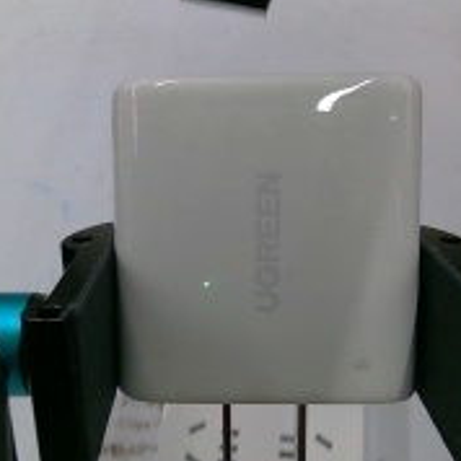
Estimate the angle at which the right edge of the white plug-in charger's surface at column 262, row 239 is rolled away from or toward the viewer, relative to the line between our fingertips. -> Toward by 4°.
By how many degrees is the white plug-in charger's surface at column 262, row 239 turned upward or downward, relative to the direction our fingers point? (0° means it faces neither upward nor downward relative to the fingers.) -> Up by 14°.
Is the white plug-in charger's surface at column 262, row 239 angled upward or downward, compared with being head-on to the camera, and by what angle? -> Down by 2°.
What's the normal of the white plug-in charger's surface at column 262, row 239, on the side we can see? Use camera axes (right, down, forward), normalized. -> x=-0.03, y=0.01, z=-1.00
